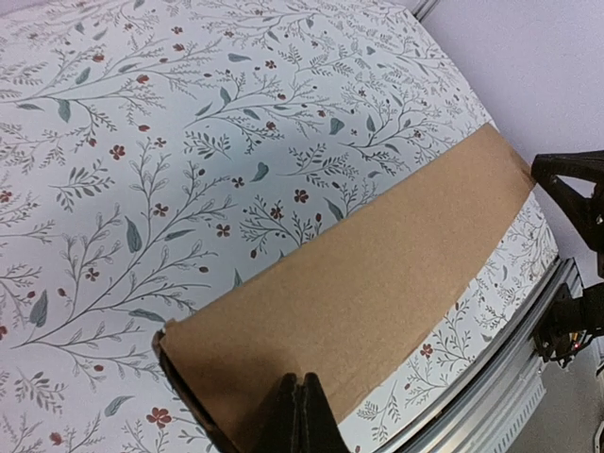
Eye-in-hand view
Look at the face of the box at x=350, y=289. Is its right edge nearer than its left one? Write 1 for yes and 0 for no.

0

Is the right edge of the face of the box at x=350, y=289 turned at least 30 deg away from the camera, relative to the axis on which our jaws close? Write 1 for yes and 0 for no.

0

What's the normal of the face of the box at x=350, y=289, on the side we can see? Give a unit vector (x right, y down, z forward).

x=0.27, y=-0.37, z=-0.89

